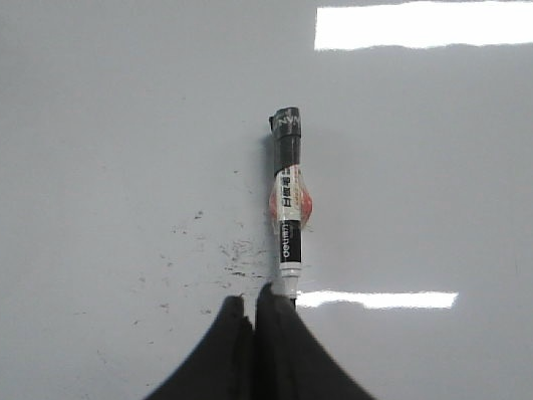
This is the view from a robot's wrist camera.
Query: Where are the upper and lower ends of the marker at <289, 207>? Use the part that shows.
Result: <287, 108> and <291, 305>
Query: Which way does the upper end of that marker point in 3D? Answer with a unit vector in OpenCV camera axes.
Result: [-0.01, -0.98, 0.22]
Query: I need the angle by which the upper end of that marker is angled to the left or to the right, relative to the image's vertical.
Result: left by 1°
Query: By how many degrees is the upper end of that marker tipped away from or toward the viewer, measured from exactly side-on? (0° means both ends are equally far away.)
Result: away by 12°
